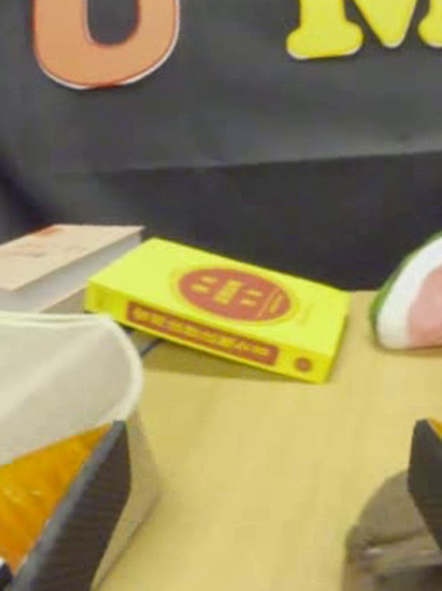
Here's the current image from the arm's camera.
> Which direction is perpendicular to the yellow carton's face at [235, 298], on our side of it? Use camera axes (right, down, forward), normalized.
(0.17, -0.85, -0.50)
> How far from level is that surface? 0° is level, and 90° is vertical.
18°.
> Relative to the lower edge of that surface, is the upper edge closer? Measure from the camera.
Nope.
